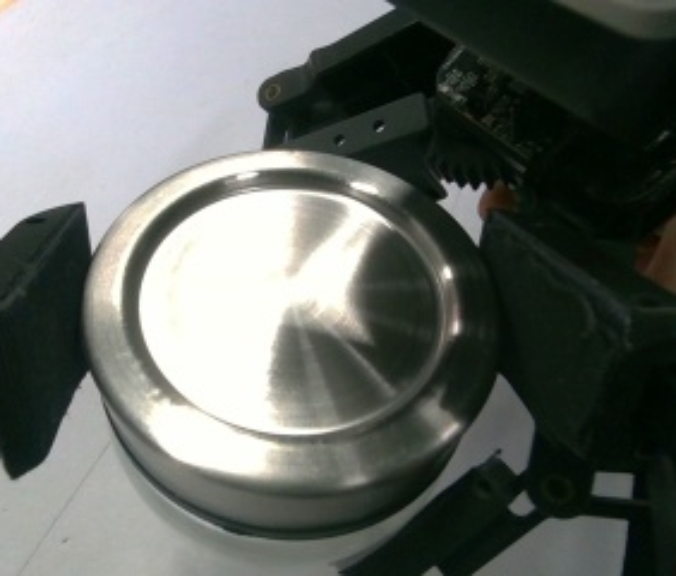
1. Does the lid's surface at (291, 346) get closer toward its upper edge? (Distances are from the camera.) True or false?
False.
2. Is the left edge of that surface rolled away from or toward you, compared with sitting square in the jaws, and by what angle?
0 deg.
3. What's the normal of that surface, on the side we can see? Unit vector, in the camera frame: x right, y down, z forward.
x=0.14, y=-0.49, z=-0.86
